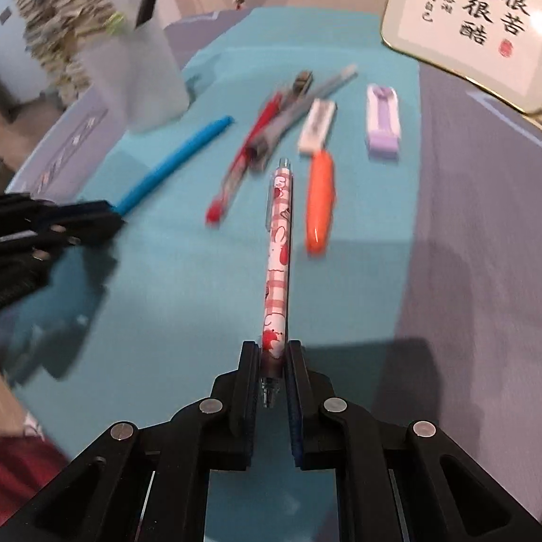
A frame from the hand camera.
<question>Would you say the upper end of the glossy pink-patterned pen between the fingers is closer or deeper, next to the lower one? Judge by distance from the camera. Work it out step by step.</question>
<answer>Ends: upper (283, 158); lower (269, 407)
Axis, lower to upper (right, down, forward): x=0.06, y=-0.91, z=0.41
Result: deeper</answer>
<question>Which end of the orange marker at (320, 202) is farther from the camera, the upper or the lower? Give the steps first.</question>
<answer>Ends: upper (324, 149); lower (315, 254)
Axis, lower to upper (right, down, forward): x=0.14, y=-0.95, z=0.29
Result: upper</answer>
